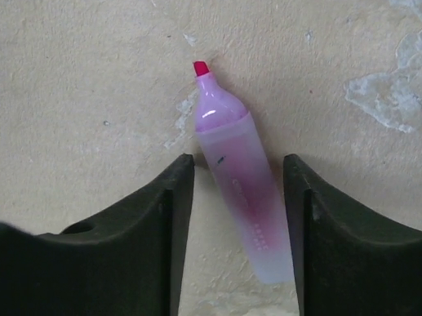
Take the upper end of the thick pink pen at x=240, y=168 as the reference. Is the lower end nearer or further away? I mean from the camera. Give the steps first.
Ends: lower x=283, y=283; upper x=200, y=60
Axis, upper to lower (right, down, forward): x=0.35, y=0.87, z=0.35
Result: further away
